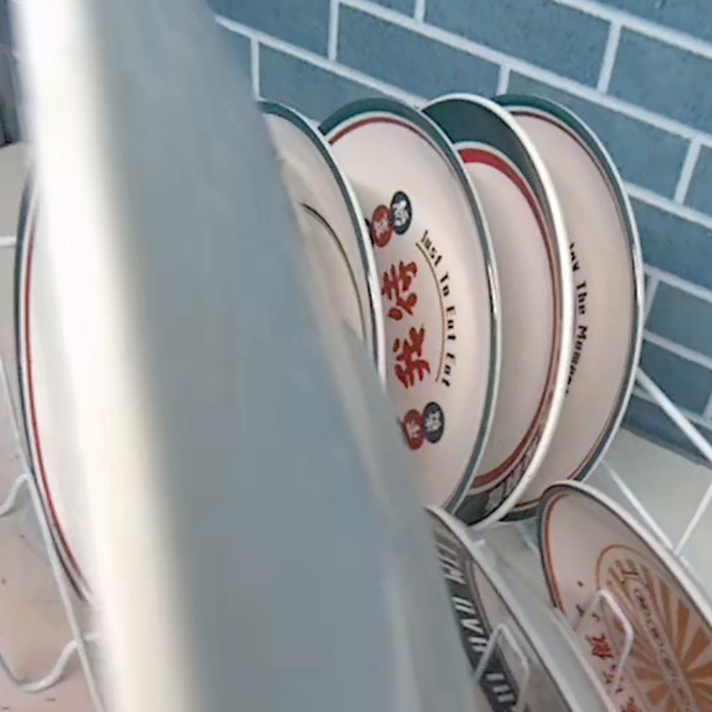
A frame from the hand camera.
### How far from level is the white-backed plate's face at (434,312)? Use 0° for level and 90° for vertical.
79 degrees

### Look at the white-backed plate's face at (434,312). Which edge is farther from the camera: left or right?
left

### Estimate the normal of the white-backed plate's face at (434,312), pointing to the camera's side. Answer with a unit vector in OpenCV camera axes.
x=-0.87, y=0.02, z=-0.50

